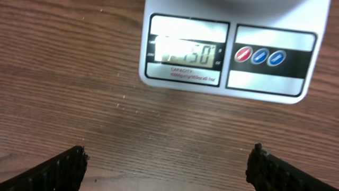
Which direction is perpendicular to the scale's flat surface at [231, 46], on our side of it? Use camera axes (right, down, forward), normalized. (-0.05, 0.18, -0.98)
